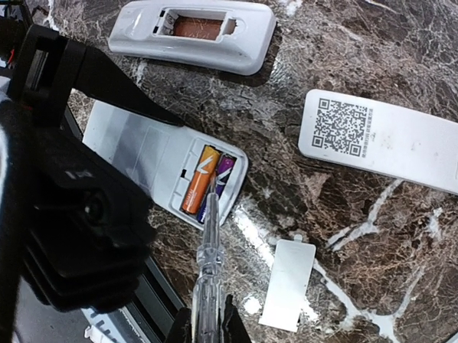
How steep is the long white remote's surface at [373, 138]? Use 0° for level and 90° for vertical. 0°
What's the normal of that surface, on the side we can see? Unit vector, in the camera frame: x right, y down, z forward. [-0.34, 0.00, -0.94]
